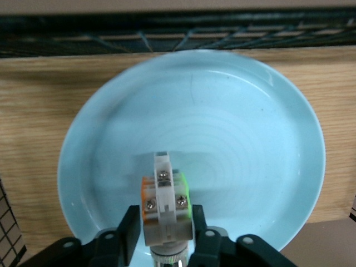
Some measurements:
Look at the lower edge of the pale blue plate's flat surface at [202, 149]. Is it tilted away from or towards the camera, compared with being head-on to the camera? away
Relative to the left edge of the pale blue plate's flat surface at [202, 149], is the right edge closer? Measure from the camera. no
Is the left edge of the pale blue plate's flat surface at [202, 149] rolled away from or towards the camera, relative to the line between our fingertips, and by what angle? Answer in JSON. {"direction": "towards", "degrees": 5}
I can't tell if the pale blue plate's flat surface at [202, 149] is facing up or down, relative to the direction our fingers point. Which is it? down
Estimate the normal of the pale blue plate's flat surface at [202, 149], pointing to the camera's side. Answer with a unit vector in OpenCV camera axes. (0.09, 0.34, -0.94)
